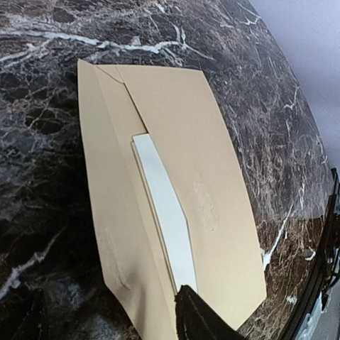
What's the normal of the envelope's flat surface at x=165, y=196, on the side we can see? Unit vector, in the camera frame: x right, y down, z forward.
(0.66, -0.24, -0.71)

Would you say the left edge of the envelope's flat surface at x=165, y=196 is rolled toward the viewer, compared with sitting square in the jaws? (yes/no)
Yes.

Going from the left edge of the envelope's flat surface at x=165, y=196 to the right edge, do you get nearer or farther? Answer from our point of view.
Farther.

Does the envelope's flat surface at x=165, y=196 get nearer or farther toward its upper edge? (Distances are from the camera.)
Farther.

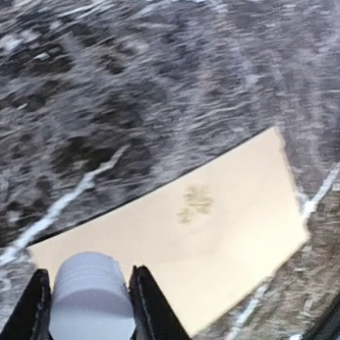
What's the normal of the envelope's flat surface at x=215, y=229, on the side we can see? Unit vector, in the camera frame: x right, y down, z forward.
(0.54, -0.10, -0.83)

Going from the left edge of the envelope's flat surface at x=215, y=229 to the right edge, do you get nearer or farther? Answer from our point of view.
Farther.

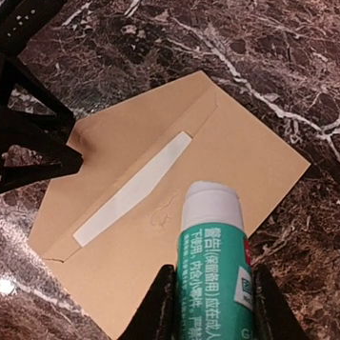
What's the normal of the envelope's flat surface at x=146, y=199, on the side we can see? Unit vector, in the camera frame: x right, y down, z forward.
(-0.12, -0.20, -0.97)

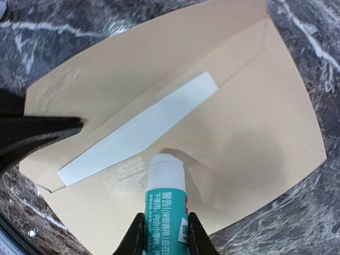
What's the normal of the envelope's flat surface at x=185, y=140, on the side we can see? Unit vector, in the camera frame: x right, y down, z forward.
(-0.06, 0.18, -0.98)

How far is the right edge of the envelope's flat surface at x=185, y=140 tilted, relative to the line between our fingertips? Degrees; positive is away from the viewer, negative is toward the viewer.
-5

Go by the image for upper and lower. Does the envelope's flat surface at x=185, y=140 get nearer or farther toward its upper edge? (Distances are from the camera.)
Nearer.

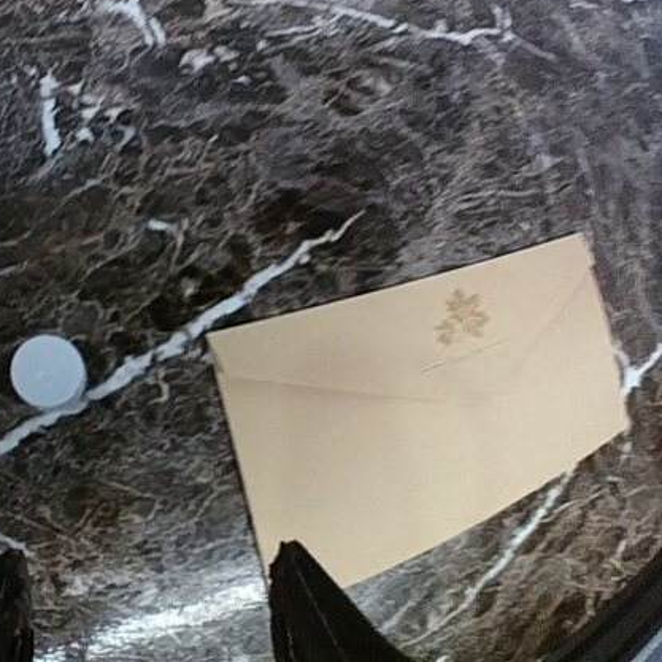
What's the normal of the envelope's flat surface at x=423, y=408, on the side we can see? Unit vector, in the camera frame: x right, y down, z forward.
(0.42, -0.17, -0.89)

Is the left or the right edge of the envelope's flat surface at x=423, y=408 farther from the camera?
Right.

